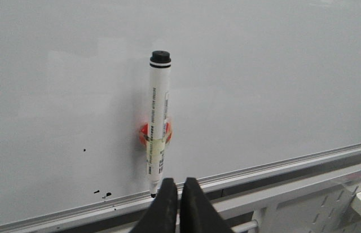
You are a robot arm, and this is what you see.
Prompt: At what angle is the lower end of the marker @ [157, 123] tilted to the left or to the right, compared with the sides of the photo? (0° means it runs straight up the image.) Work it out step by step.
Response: Ends: lower [153, 197]; upper [161, 50]
Result: to the left by 3°

